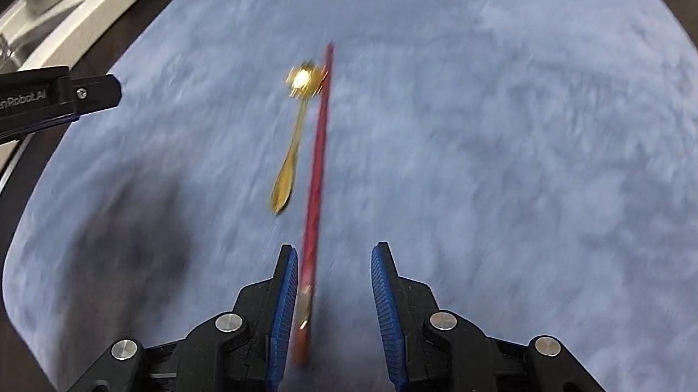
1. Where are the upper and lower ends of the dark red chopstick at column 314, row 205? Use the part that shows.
column 331, row 43 and column 299, row 366
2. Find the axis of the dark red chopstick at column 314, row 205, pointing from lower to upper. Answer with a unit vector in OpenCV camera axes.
[0.04, -0.86, 0.50]
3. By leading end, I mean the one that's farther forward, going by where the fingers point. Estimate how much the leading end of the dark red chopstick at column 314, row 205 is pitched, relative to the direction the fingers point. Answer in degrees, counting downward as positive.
-41
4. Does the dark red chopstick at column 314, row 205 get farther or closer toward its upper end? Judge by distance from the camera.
Farther
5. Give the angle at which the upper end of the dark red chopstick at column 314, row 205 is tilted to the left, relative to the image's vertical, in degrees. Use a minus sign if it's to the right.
-6
